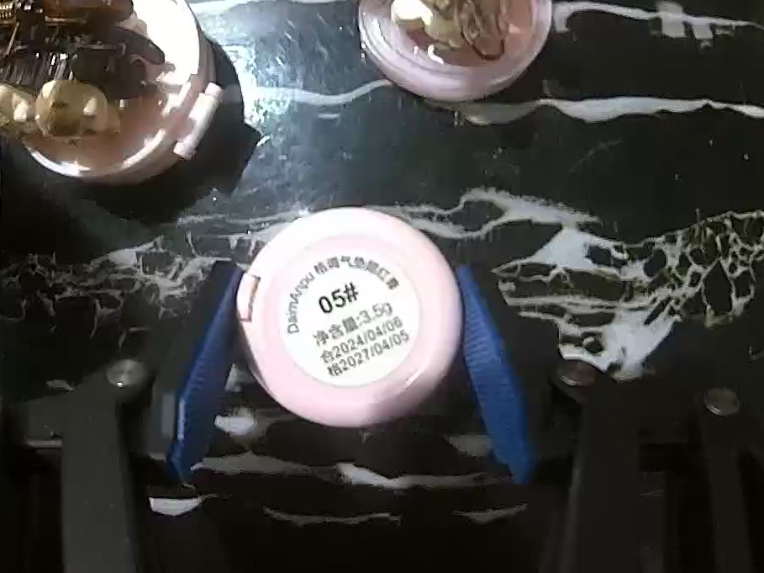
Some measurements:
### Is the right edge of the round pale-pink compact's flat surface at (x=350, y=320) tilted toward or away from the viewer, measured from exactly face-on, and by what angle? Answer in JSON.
{"direction": "none", "degrees": 0}

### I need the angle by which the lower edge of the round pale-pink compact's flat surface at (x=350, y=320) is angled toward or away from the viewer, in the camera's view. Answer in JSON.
{"direction": "away", "degrees": 4}

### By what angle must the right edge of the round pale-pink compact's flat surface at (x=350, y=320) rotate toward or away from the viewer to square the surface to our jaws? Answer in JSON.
{"turn": "away", "degrees": 1}

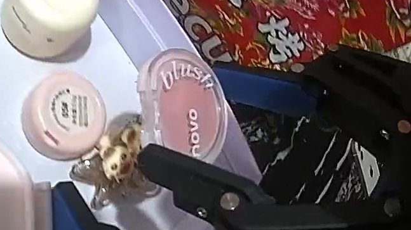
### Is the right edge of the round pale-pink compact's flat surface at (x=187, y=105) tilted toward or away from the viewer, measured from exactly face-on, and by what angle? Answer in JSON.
{"direction": "away", "degrees": 42}

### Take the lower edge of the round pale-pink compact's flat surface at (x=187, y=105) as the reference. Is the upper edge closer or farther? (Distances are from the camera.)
Farther.

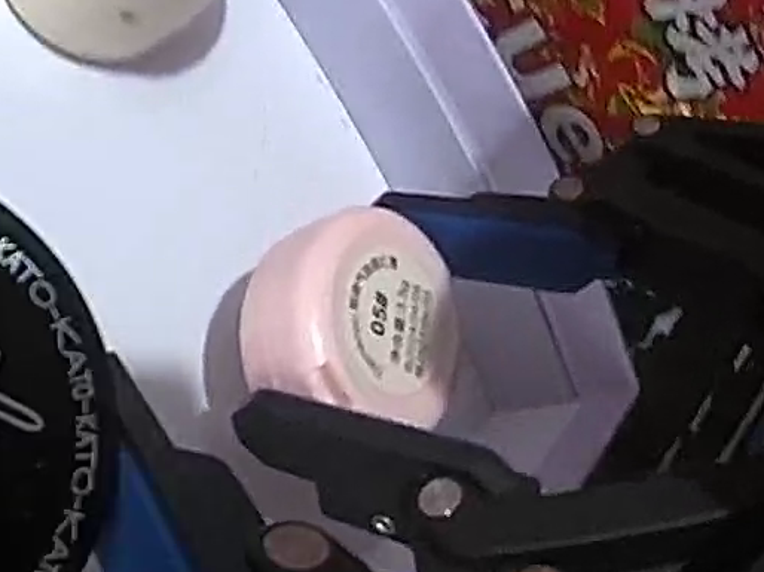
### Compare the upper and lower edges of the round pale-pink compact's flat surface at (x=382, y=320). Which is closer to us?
Lower.

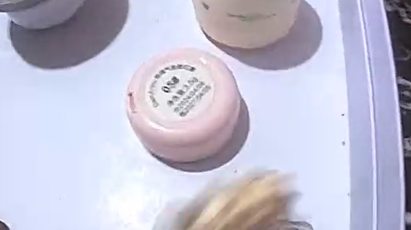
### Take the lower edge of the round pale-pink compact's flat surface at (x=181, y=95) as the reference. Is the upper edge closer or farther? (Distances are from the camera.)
Farther.

